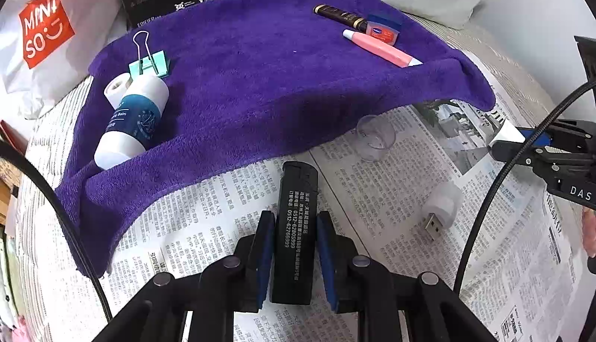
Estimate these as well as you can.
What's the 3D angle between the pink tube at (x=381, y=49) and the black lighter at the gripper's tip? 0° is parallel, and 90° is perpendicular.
57°
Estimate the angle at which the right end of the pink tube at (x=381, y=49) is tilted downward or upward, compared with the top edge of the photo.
down by 25°
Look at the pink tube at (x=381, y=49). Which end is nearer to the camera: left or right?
right
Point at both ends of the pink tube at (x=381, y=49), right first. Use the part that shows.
(x=419, y=68) and (x=343, y=33)
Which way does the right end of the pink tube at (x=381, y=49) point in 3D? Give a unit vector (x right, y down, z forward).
(0.79, 0.55, -0.29)
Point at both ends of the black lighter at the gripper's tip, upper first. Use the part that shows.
(x=302, y=161) and (x=288, y=304)
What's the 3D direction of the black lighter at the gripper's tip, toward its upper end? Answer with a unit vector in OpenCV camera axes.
(0.08, -0.91, 0.40)
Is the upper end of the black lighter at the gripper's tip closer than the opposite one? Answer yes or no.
no
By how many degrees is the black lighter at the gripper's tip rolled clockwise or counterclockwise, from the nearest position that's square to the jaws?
CW by 7°
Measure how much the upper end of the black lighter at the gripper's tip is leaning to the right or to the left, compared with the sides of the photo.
right by 5°
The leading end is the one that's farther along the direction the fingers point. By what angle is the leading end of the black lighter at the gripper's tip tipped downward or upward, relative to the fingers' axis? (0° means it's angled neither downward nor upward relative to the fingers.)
up by 49°
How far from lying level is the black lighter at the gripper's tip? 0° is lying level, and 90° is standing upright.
4°
